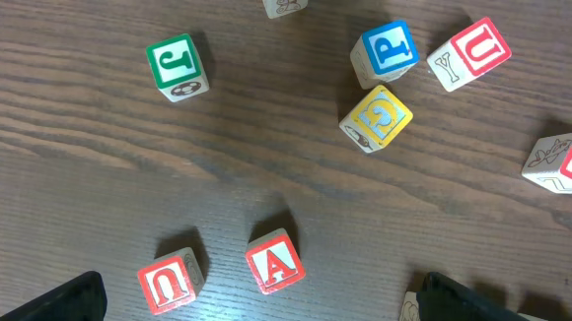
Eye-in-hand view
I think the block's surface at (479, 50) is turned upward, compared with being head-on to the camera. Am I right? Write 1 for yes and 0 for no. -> 1
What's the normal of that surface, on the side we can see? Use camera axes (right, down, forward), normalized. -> [0.06, -0.08, -1.00]
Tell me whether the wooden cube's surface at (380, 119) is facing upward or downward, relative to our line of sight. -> upward
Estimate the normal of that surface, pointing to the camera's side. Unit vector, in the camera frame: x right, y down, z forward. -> [0.05, -0.08, -1.00]
